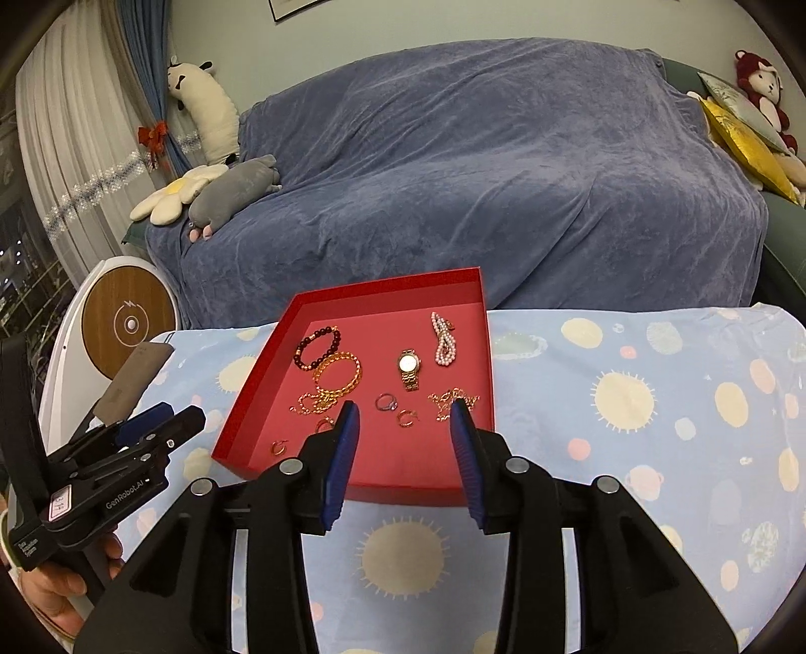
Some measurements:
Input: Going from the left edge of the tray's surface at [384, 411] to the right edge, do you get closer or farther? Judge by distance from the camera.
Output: closer
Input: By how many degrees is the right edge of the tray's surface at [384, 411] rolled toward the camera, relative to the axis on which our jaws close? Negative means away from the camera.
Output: 14
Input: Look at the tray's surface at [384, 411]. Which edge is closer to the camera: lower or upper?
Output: lower
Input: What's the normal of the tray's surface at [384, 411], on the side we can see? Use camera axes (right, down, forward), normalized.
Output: (-0.24, -0.71, -0.66)
